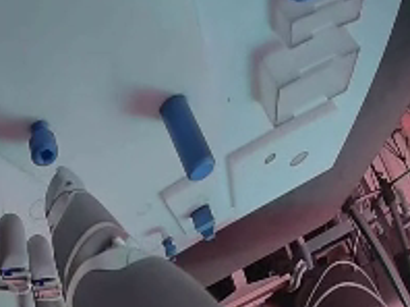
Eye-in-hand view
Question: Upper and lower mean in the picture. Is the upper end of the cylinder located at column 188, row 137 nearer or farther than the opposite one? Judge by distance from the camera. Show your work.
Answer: Ends: upper column 168, row 99; lower column 206, row 176
Axis, lower to upper (right, down, forward): (-0.45, -0.75, 0.49)
Result: Farther

